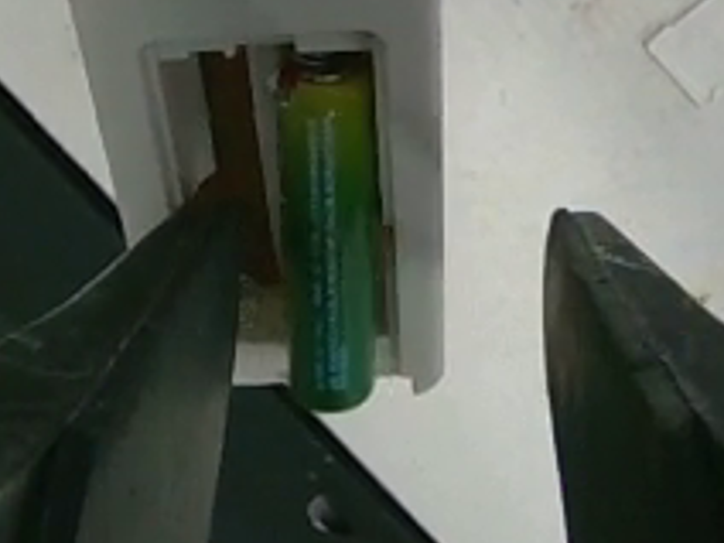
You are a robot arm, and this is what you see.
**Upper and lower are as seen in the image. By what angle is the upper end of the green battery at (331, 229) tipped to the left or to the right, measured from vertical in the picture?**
1° left

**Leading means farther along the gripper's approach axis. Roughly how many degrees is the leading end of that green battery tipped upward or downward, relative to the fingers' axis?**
73° up

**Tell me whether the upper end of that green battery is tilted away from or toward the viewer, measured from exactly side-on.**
toward

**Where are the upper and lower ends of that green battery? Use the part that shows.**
(328, 52) and (334, 411)

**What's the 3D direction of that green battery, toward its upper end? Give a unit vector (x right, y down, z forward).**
(0.00, -0.75, -0.66)

